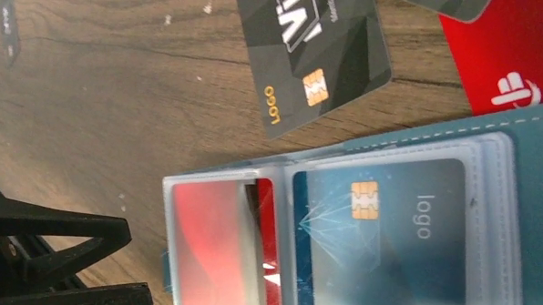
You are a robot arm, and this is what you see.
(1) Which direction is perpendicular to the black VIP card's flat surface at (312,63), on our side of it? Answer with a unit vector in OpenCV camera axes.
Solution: (-0.66, -0.05, -0.75)
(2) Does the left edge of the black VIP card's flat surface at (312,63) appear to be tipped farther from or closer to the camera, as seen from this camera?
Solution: farther
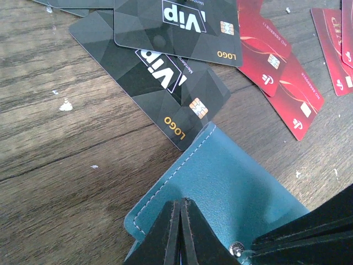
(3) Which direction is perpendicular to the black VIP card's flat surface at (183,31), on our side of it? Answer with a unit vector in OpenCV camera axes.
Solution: (0.40, -0.15, -0.90)
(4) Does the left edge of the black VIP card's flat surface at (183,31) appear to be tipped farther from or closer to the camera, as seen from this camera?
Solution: closer
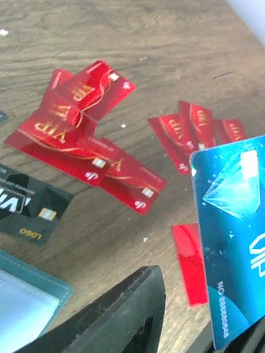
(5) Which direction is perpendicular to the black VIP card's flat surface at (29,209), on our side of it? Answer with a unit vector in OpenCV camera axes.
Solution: (0.32, -0.48, -0.82)
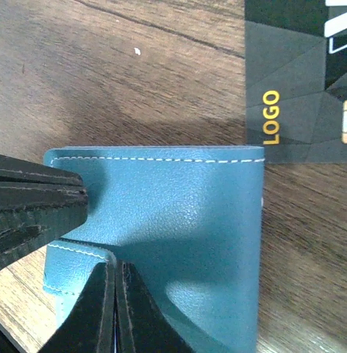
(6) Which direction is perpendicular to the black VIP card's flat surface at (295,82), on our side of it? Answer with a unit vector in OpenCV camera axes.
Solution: (-0.34, 0.16, -0.93)
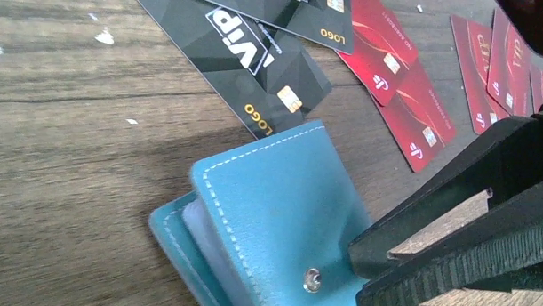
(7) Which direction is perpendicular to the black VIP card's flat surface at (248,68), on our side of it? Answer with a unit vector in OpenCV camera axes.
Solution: (0.47, -0.30, -0.83)
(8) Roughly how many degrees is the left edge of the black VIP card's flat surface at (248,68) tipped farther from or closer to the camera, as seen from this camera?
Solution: 28° closer
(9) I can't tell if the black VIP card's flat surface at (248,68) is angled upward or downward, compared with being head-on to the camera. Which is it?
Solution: up
